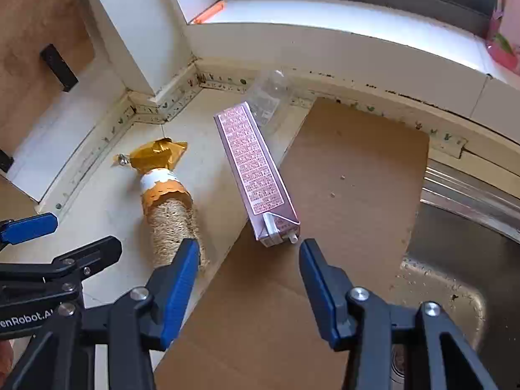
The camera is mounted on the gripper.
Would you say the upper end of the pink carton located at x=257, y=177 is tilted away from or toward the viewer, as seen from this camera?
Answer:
away
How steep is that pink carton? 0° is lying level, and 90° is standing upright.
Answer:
9 degrees
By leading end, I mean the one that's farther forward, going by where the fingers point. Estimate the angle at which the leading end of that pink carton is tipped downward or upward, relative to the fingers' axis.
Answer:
48 degrees up
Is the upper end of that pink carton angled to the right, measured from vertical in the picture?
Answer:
no
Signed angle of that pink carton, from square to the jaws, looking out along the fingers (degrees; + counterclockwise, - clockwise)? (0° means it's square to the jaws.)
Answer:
25
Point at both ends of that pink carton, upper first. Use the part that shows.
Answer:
x=229, y=107 and x=285, y=247
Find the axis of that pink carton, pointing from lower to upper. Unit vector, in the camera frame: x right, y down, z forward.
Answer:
(-0.34, -0.87, 0.35)
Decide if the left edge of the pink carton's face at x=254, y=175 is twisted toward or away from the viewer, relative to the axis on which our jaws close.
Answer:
away
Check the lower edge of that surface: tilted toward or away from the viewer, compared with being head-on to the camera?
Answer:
toward
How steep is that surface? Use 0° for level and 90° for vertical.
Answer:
9 degrees
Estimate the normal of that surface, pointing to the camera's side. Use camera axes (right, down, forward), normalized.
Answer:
(-0.17, -0.32, -0.93)
